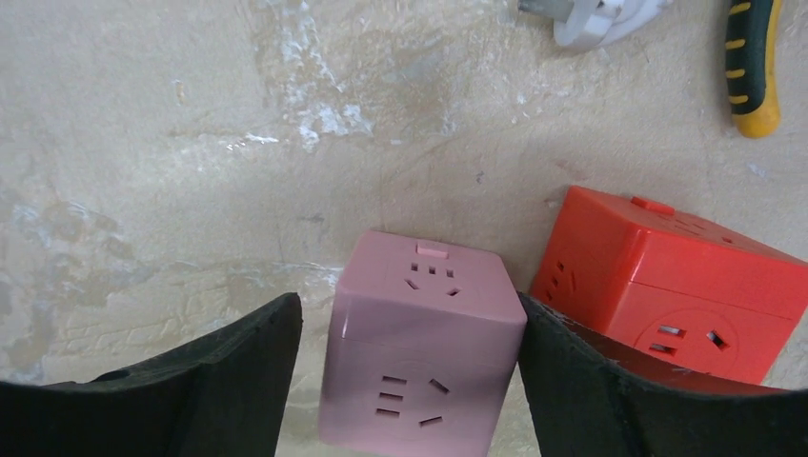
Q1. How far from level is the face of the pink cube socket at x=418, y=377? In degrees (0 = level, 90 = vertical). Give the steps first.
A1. Normal (right, down, forward): [-0.02, 0.25, -0.97]
Up: [-0.05, 0.29, -0.95]
Result: 3 deg

